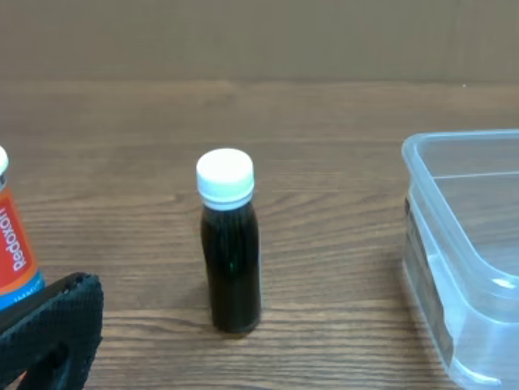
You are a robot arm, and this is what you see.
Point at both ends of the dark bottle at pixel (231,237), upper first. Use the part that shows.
(224,148) and (239,333)
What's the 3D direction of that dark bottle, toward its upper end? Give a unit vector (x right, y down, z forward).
[-0.05, -0.87, -0.49]
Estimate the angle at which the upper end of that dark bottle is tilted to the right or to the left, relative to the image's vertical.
5 deg to the left
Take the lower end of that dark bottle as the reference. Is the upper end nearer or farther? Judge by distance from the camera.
nearer
